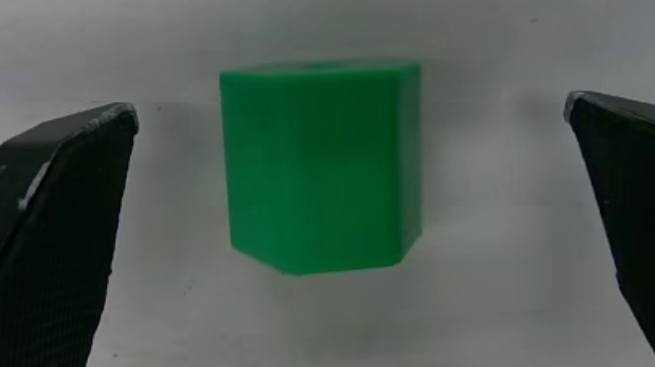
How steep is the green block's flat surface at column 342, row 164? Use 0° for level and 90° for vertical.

0°

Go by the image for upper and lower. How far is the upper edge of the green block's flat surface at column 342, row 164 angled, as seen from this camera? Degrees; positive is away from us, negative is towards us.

-12

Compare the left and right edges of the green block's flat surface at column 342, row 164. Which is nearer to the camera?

left

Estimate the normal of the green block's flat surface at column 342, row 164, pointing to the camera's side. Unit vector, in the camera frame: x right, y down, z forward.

[0.14, 0.23, -0.96]

